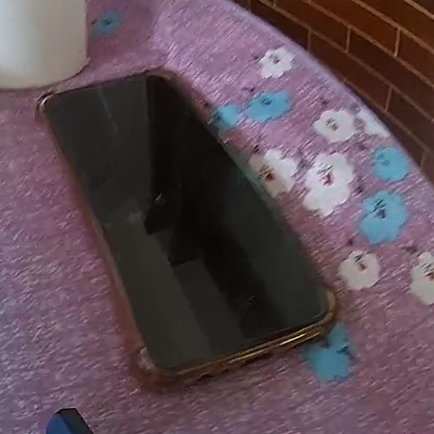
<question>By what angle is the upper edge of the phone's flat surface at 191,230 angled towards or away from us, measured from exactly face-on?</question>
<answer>away from us by 41 degrees</answer>
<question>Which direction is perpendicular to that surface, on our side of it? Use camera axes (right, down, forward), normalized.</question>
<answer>[0.14, -0.67, -0.73]</answer>
